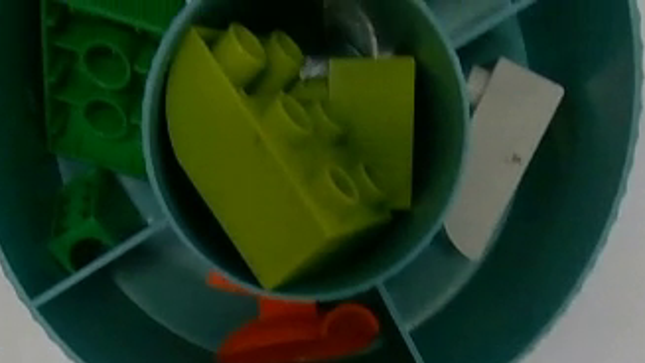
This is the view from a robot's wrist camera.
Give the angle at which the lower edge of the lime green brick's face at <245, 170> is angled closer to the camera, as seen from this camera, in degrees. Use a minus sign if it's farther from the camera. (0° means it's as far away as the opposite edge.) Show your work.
Normal (right, down, forward): (-0.34, 0.05, -0.94)
Result: -3

